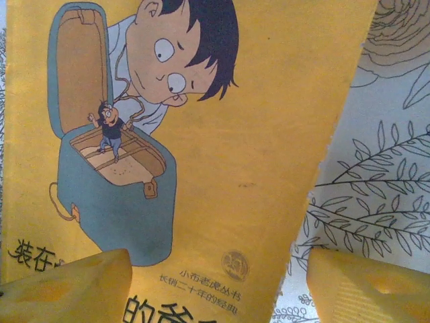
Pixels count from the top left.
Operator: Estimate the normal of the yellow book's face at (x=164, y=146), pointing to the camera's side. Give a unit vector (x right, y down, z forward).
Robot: [-0.40, 0.11, -0.91]
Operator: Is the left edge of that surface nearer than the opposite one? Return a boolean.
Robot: false
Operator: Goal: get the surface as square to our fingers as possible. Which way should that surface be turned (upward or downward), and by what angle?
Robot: turn it downward by 18 deg
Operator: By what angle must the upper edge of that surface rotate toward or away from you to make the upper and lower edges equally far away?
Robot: turn it away from me by 5 deg
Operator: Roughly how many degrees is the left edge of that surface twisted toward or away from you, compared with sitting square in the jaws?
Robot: away from me by 24 deg
